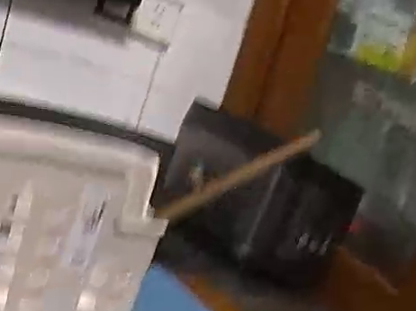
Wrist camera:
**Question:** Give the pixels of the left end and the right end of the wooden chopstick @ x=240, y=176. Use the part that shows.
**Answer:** x=157, y=221 and x=322, y=135

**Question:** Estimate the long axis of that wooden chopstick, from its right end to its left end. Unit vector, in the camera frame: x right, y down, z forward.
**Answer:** (-0.85, 0.52, -0.06)

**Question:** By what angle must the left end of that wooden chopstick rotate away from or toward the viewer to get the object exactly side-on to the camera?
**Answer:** turn it away from the viewer by 5 degrees

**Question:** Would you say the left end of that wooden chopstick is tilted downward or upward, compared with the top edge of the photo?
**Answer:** down

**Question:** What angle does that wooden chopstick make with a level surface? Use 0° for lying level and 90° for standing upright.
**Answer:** 53 degrees

